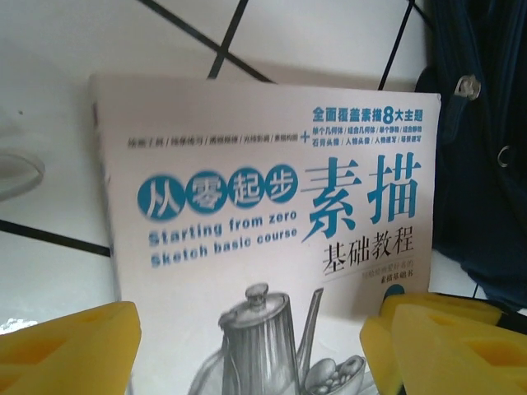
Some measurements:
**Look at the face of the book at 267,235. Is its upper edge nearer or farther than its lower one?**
Nearer.

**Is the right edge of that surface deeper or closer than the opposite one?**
Deeper.

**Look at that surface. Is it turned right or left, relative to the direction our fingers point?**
Right.

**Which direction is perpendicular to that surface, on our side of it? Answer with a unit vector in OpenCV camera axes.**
x=0.47, y=0.14, z=-0.87

